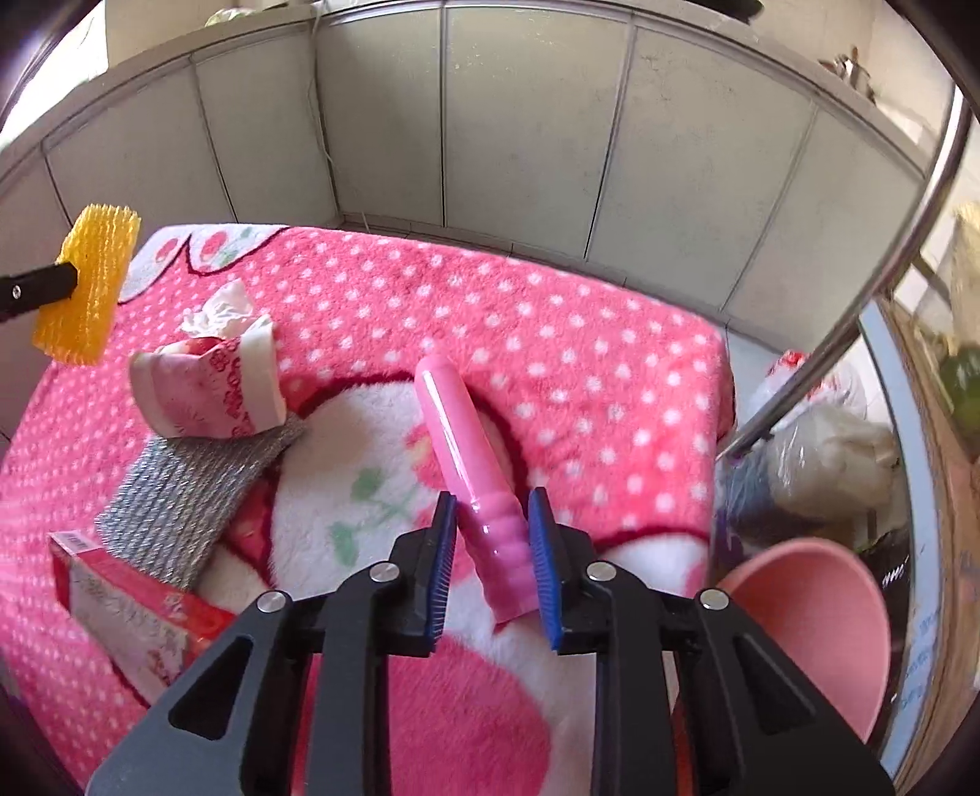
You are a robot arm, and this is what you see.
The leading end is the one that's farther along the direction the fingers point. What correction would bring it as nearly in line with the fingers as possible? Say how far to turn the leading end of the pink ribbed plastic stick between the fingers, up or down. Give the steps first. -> Ends: upper (431,355); lower (525,614)
Axis, lower to upper (right, down, forward): (-0.33, -0.80, 0.50)
Fingers: (0.00, -0.24, 0.97)
Result: Turn it down by 44 degrees.
